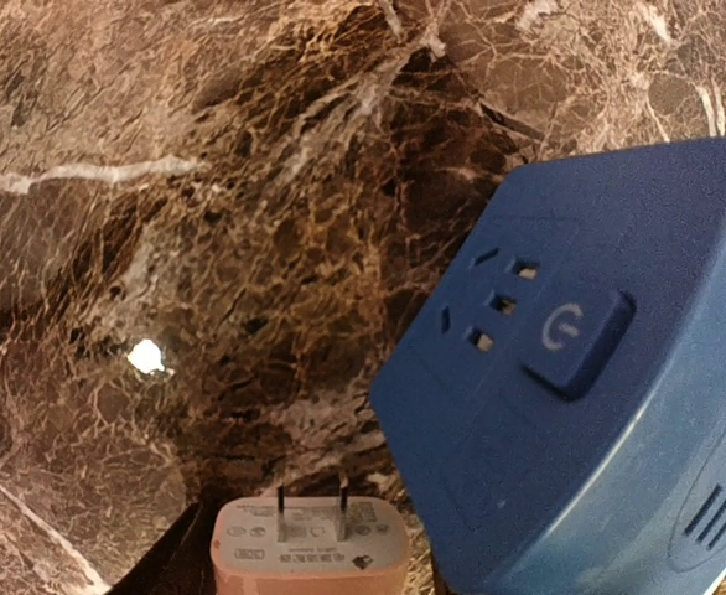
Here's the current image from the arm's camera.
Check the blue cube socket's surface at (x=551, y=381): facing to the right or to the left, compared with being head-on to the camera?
To the left
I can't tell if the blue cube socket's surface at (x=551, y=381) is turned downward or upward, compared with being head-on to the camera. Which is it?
Upward
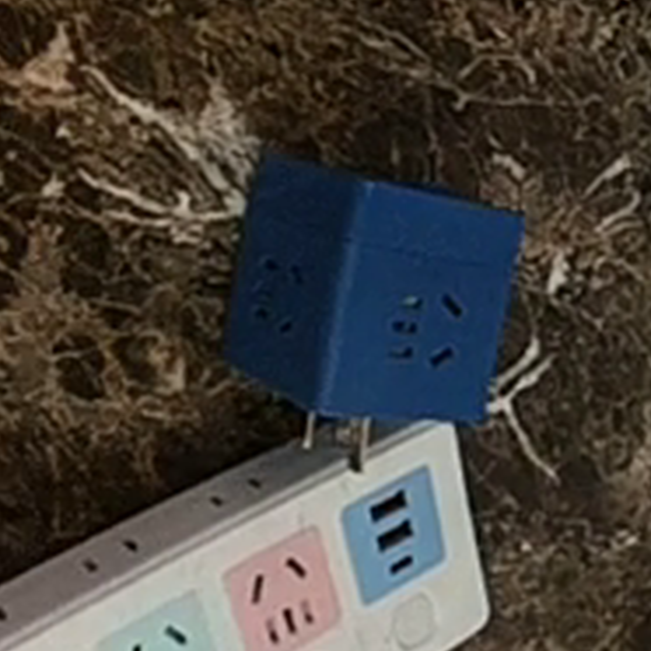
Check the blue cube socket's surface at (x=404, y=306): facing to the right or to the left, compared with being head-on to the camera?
To the right
